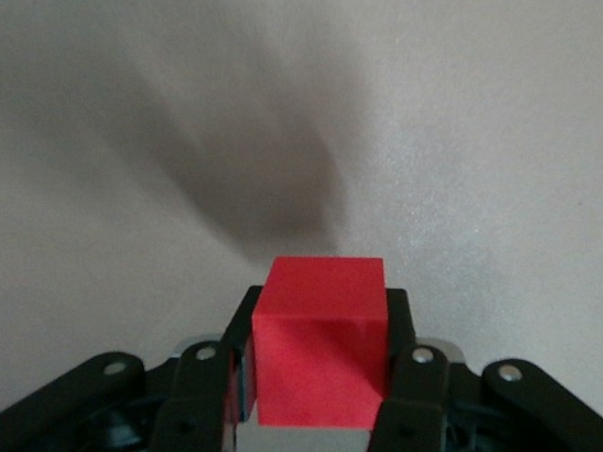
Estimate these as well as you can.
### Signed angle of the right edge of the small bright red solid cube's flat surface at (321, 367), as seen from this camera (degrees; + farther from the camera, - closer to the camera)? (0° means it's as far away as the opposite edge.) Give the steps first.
Normal (right, down, forward): [-0.11, 0.33, -0.94]
Result: -5

